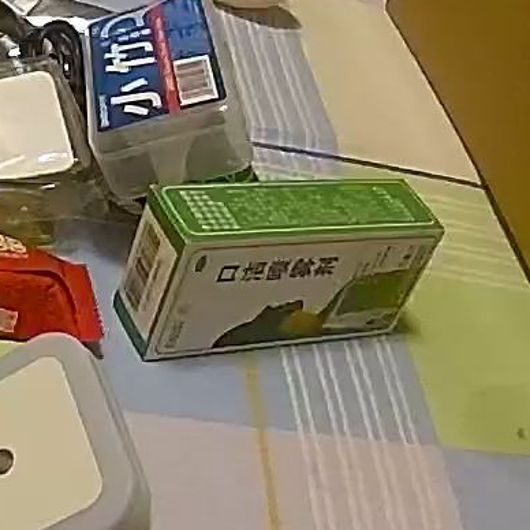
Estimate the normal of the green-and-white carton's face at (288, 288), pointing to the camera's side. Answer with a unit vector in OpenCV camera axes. x=0.45, y=0.66, z=-0.60
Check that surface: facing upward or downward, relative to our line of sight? downward
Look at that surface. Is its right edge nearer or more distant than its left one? more distant
